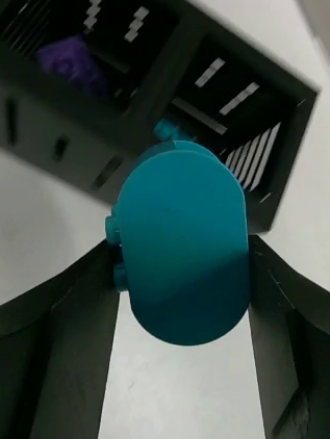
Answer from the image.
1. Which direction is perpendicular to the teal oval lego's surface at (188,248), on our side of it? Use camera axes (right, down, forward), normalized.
x=0.00, y=0.20, z=-0.98
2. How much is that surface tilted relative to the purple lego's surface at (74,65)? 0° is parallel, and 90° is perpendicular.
15°
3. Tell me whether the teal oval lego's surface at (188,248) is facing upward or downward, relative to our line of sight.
down
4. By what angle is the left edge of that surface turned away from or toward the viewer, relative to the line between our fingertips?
5° toward
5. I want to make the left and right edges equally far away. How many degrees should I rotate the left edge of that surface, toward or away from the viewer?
turn it 3° away from the viewer
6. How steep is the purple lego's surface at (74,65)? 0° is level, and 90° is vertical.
12°
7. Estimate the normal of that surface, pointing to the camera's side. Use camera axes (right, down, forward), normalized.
x=0.21, y=0.03, z=-0.98
